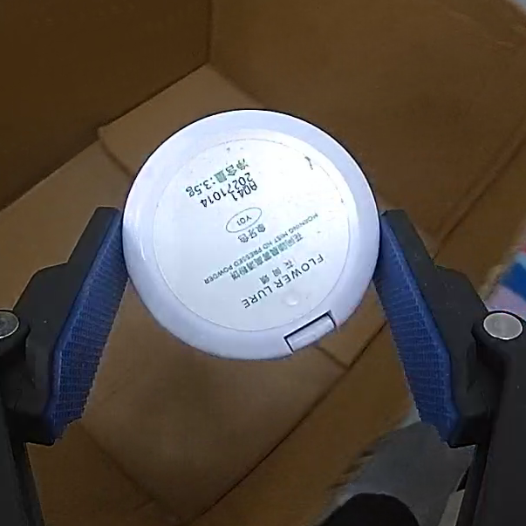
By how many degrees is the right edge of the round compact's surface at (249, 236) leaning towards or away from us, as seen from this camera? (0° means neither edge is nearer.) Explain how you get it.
Normal (right, down, forward): [0.08, -0.08, -0.99]
Result: away by 3 degrees
